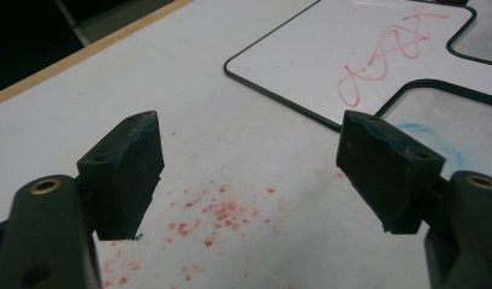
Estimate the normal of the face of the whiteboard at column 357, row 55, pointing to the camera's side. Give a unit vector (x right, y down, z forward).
(-0.19, -0.64, -0.74)

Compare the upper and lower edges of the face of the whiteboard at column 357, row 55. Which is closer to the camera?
lower

